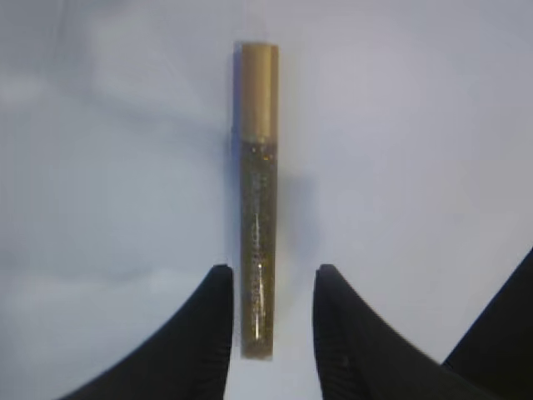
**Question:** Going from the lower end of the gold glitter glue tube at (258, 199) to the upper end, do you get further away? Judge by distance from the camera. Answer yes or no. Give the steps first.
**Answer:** Ends: upper (259, 43); lower (258, 358)
Axis, lower to upper (right, down, forward): [0.01, -0.93, -0.36]
Result: No.

